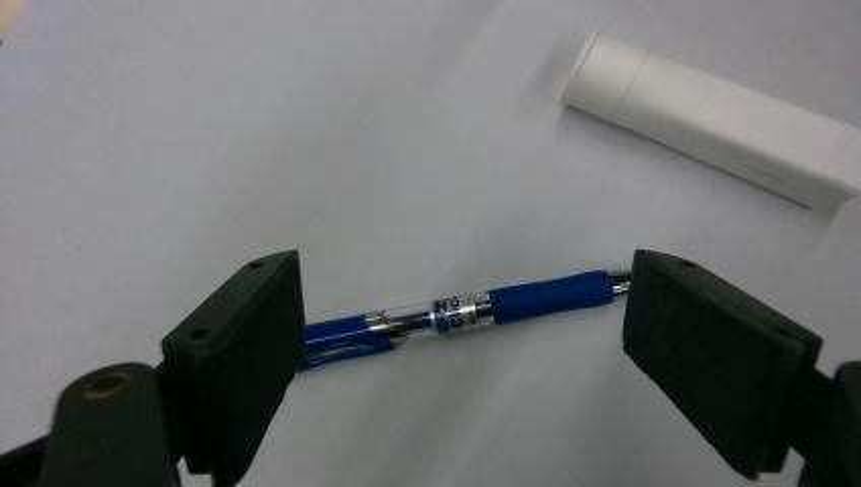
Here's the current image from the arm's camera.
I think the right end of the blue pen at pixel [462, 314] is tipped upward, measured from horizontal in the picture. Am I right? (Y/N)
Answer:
Y
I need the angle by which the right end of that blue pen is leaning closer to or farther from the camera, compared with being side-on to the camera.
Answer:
closer to the camera by 7°
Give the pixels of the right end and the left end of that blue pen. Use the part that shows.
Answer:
[630, 281] and [298, 346]
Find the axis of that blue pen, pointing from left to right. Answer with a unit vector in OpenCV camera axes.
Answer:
[0.97, -0.21, -0.14]
